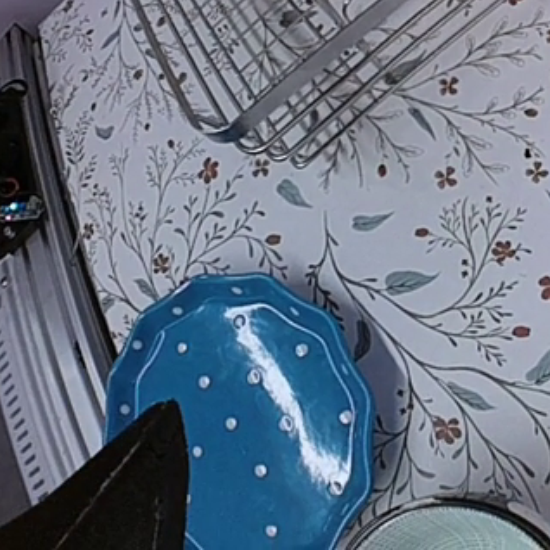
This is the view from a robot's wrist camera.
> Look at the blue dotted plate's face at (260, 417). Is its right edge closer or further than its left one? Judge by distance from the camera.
closer
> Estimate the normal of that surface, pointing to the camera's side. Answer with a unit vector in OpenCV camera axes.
(-0.50, -0.20, -0.84)
